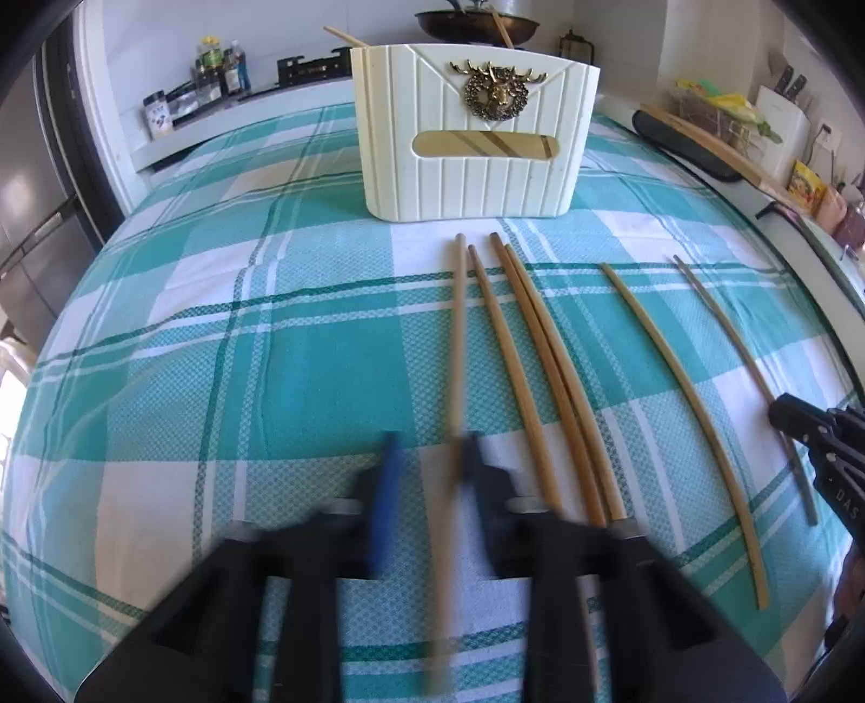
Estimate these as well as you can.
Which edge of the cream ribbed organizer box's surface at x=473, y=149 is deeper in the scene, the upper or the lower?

Lower

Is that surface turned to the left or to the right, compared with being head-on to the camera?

Right

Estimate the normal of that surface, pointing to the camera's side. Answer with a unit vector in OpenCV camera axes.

x=0.14, y=0.80, z=-0.58

